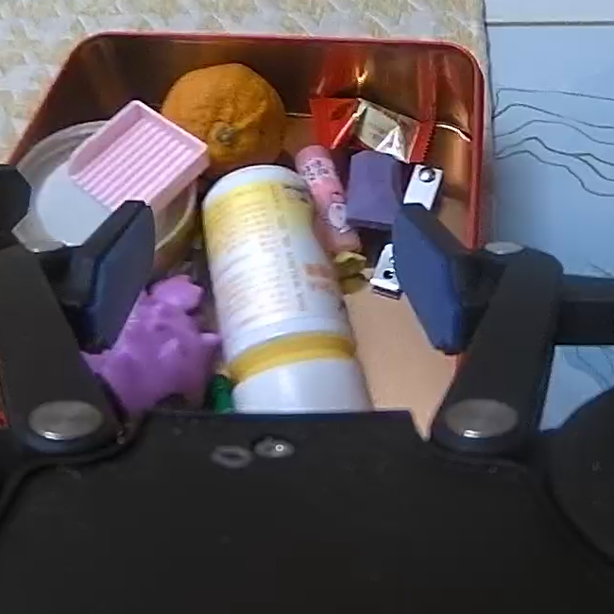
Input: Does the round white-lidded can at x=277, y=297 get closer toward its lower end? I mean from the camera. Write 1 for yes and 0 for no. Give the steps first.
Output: Ends: lower x=309, y=426; upper x=247, y=167
Axis, upper to lower (right, down, forward): x=0.22, y=0.87, z=-0.45
Result: 1
